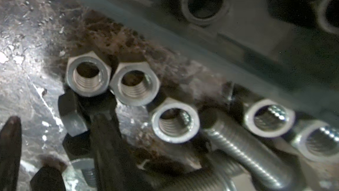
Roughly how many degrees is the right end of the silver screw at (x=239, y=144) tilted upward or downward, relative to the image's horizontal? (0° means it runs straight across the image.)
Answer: Down by 40 degrees
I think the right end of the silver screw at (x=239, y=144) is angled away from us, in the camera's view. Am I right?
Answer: Yes
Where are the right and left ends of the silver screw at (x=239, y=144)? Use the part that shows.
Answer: (x=290, y=186) and (x=201, y=112)
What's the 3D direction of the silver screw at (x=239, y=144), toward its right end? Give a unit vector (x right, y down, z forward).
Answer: x=0.70, y=0.57, z=0.42
